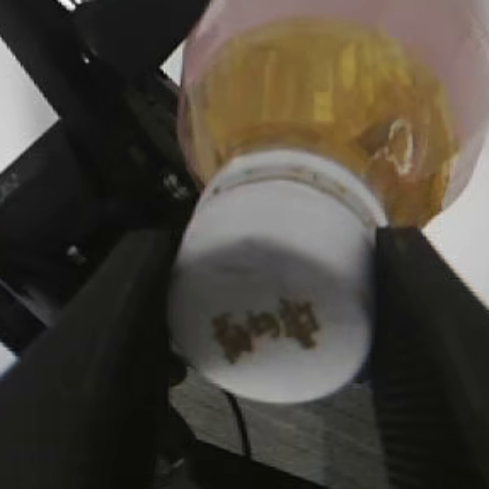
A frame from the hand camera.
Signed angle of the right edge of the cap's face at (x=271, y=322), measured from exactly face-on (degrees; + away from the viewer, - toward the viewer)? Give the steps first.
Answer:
Normal (right, down, forward): [-0.13, 0.31, -0.94]
Result: -6
